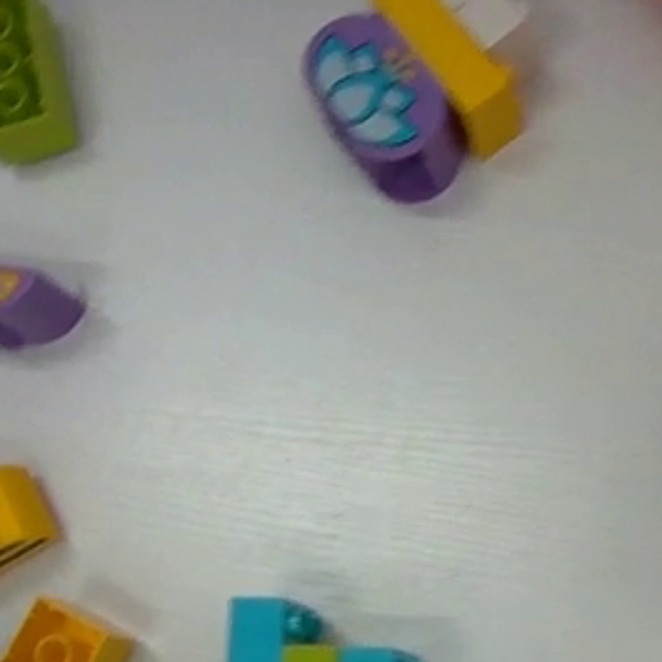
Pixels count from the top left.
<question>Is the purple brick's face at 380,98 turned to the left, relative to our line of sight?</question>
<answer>yes</answer>
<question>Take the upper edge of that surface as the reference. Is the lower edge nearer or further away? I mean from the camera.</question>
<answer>nearer</answer>
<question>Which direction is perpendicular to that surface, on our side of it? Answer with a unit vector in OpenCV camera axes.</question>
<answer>(-0.30, -0.35, -0.88)</answer>
